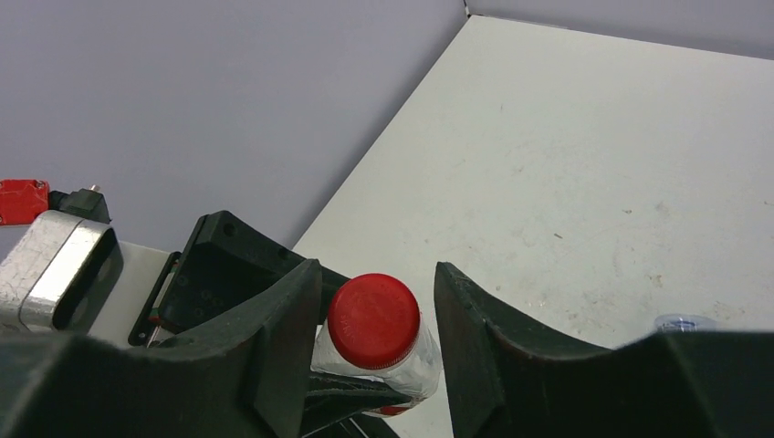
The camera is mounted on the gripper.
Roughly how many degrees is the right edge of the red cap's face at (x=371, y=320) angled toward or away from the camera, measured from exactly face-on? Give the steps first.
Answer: Normal (right, down, forward): (-0.10, -0.46, -0.88)
Result: Toward by 8°
